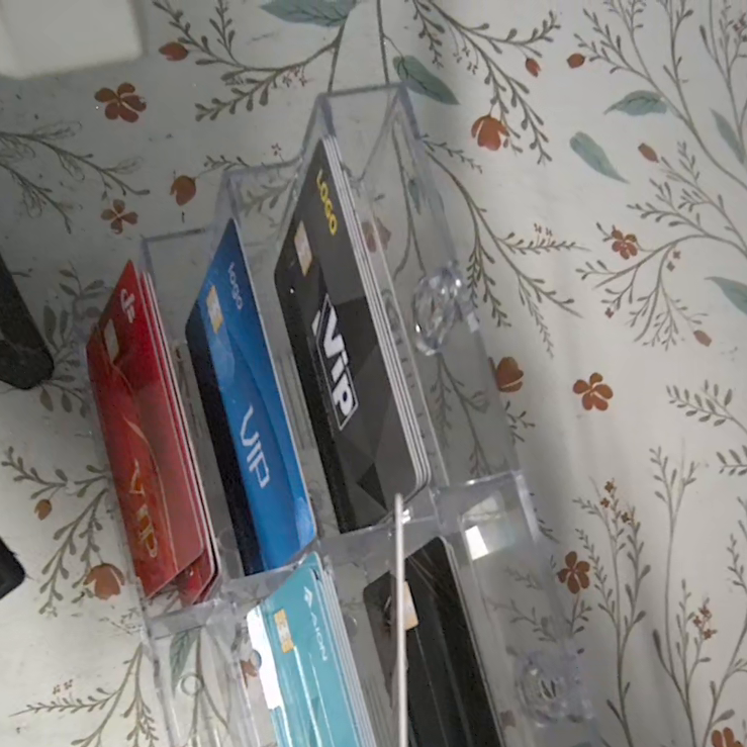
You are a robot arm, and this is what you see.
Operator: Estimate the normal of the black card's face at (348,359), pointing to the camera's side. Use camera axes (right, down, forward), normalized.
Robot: x=-0.84, y=0.04, z=-0.54
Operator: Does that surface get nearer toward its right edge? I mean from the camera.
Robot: Yes
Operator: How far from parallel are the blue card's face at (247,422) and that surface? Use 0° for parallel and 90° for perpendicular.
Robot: 2°
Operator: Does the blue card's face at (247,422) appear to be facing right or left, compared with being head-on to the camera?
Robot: Left
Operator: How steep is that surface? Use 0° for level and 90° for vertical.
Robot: 70°
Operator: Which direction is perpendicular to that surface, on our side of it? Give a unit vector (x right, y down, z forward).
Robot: x=-0.83, y=0.00, z=-0.55
